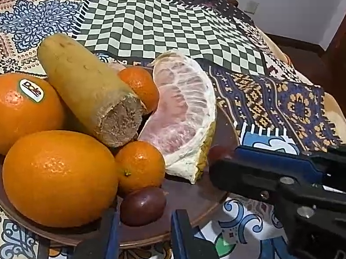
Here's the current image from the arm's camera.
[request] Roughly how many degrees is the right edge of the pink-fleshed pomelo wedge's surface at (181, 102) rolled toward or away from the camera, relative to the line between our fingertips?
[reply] Toward by 6°
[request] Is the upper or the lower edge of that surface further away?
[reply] Upper
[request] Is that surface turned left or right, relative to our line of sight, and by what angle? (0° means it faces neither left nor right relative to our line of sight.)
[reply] Right by 1°
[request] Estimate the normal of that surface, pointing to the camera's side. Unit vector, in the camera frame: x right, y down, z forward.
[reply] x=-0.01, y=-0.57, z=-0.82
